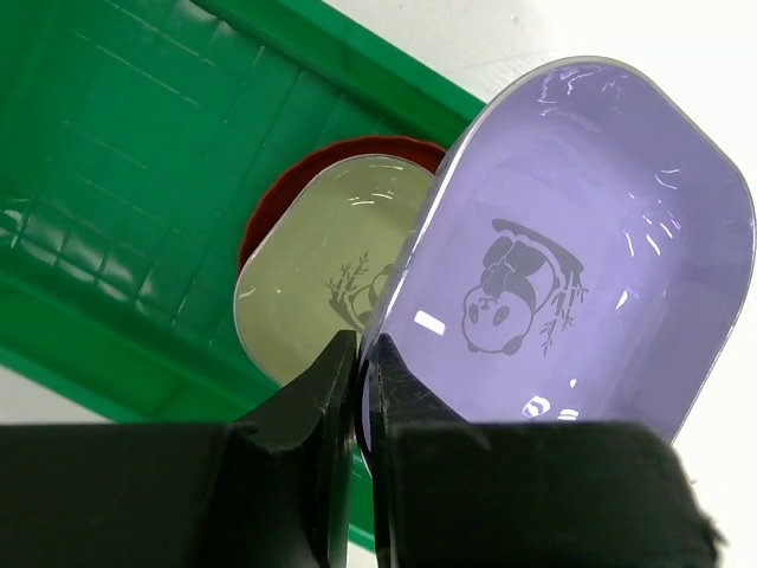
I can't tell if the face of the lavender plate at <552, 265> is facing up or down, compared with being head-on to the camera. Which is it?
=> down
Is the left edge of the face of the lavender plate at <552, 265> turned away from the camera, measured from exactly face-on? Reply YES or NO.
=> NO
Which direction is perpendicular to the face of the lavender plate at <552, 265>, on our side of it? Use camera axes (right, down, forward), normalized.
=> [0.21, 0.22, -0.95]
